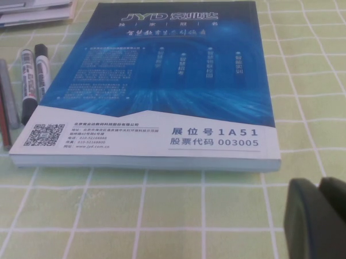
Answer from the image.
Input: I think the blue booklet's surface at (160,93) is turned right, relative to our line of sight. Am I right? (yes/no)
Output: No.
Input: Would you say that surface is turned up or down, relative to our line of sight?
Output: Up.
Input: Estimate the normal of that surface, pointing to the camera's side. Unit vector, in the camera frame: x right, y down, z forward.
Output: (-0.08, -0.74, -0.67)
